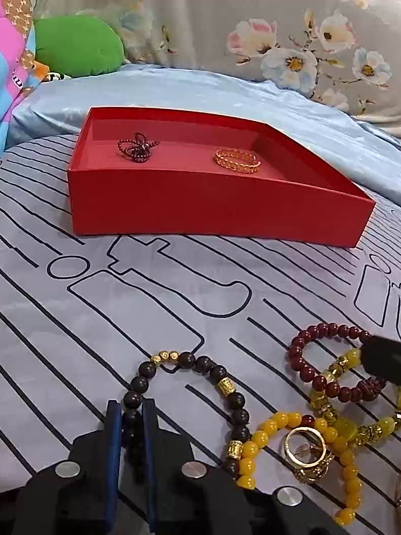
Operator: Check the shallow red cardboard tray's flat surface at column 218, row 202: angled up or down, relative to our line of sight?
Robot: Down
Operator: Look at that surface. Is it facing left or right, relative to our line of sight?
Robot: Right
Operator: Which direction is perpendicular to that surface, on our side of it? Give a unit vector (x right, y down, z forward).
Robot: x=0.21, y=0.66, z=-0.72
